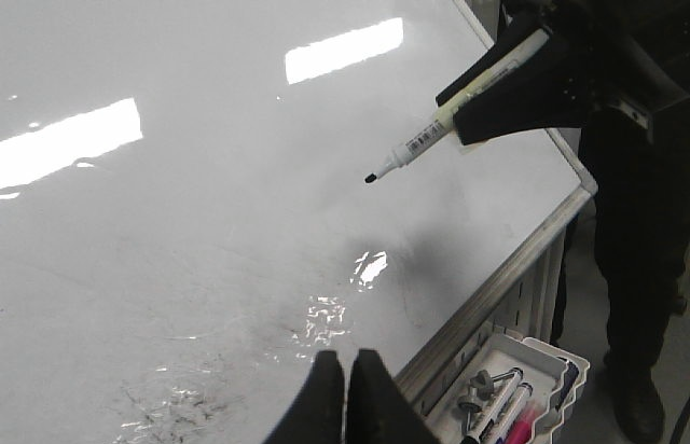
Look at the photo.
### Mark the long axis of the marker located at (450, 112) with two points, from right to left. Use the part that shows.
(543, 29) and (369, 185)

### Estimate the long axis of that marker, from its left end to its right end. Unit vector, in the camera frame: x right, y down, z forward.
[0.73, -0.64, -0.23]

